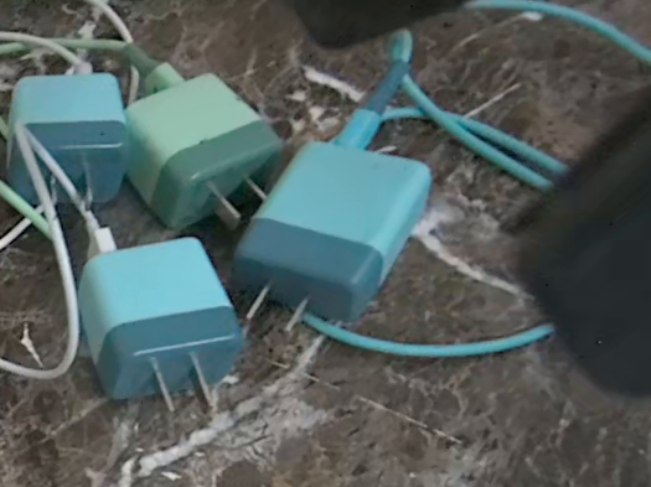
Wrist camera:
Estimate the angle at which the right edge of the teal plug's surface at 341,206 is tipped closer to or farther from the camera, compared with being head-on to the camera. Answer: farther by 2 degrees
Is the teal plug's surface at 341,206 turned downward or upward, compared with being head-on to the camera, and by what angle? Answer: up by 35 degrees
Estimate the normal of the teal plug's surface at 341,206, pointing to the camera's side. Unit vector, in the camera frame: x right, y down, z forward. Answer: (0.03, -0.55, -0.84)
